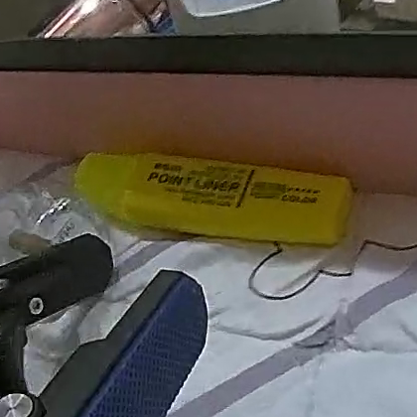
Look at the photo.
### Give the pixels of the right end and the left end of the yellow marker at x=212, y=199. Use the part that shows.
x=350, y=214 and x=76, y=179

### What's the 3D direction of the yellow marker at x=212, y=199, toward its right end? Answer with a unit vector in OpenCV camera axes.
(0.86, 0.10, -0.50)

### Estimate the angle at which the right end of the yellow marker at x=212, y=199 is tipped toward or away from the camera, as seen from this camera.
Toward by 32°.

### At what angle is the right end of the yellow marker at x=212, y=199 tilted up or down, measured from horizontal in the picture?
Down by 7°.

